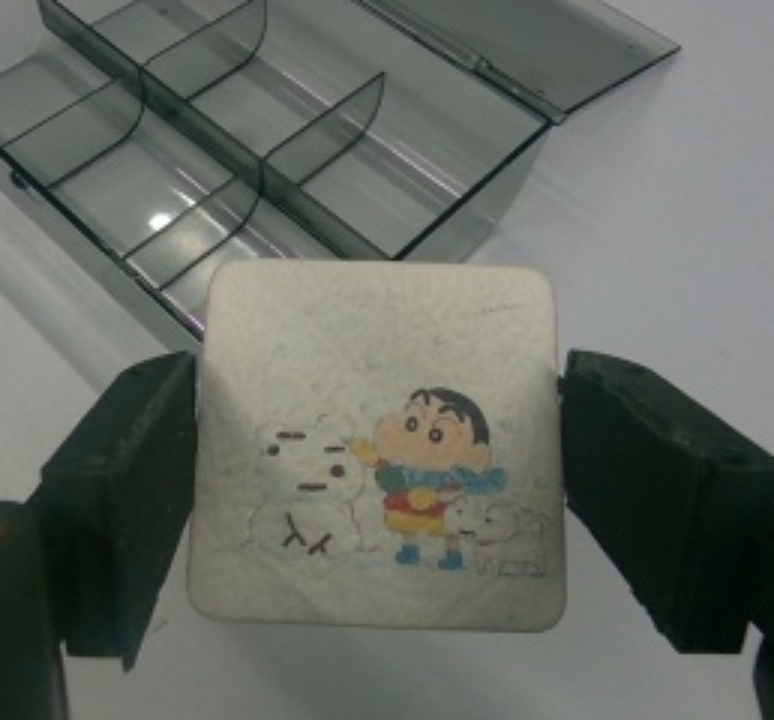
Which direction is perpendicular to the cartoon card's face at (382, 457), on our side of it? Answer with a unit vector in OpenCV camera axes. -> x=0.04, y=-0.26, z=-0.96
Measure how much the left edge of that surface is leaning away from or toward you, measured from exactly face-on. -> 2° toward me.
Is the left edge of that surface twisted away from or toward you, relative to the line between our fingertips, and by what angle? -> 3° away from me.
